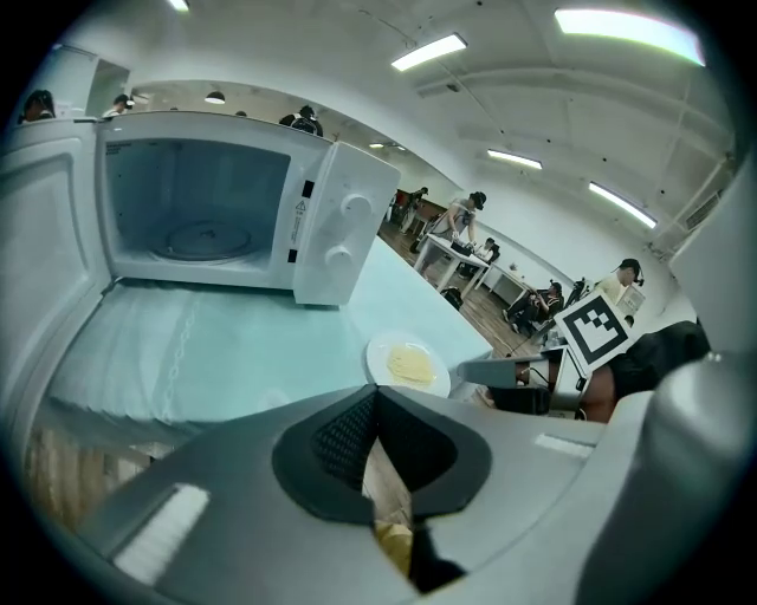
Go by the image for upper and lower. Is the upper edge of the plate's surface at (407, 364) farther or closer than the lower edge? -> Farther.
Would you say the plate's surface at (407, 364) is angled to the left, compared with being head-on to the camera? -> No.
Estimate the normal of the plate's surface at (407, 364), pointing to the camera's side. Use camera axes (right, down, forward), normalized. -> x=0.36, y=-0.75, z=-0.56
